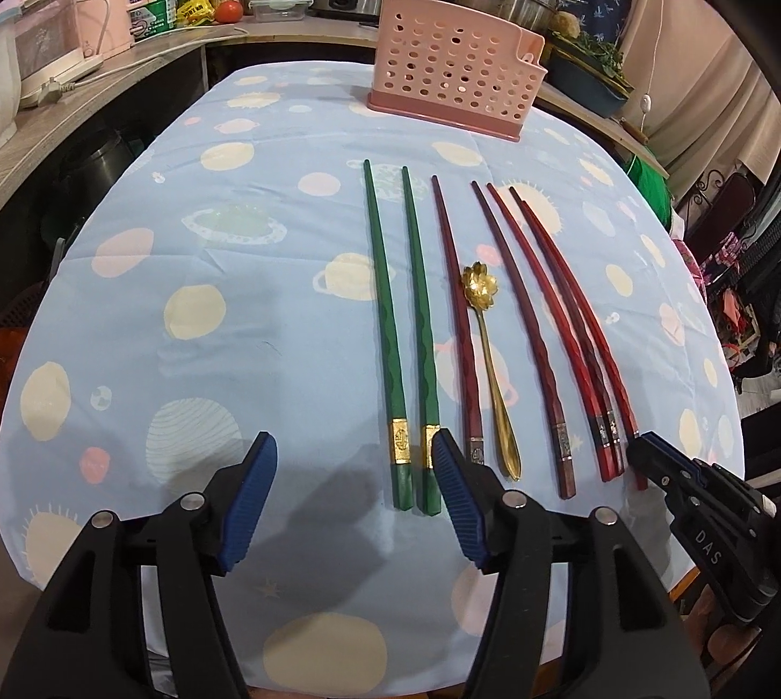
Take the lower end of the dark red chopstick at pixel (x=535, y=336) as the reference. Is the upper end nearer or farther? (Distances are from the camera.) Farther.
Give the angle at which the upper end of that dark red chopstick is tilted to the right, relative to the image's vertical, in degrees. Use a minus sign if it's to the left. -17
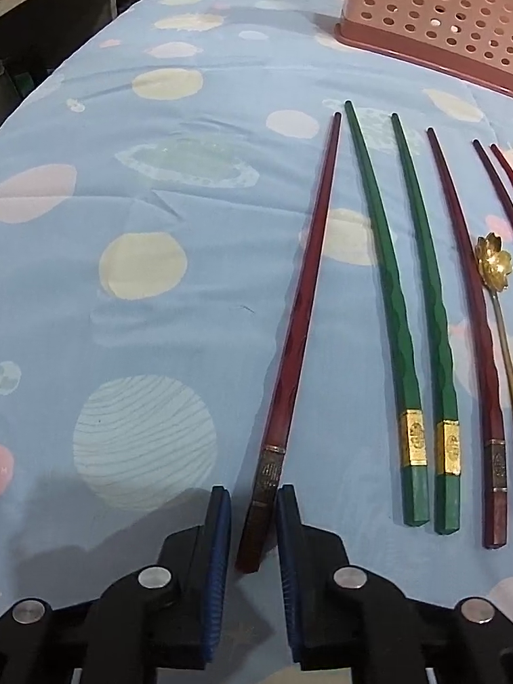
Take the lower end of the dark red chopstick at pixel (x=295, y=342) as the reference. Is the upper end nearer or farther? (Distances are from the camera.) Farther.
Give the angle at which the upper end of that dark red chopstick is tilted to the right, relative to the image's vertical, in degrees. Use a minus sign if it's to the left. 11
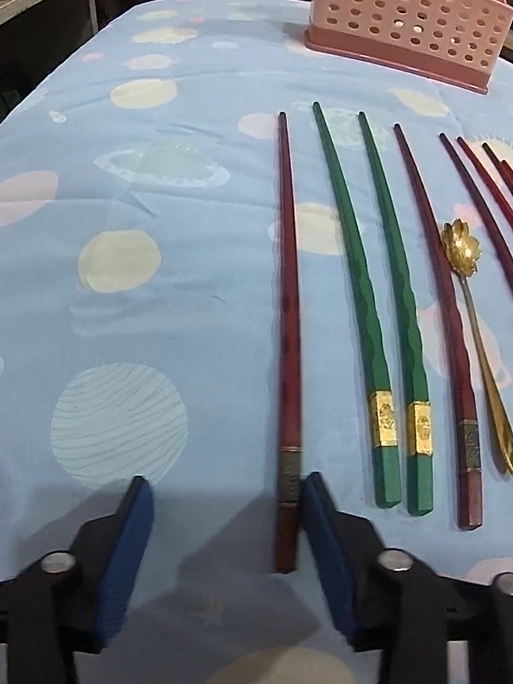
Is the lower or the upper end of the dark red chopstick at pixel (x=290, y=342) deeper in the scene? Upper.
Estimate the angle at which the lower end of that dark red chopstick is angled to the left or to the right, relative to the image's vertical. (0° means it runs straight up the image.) 0°.
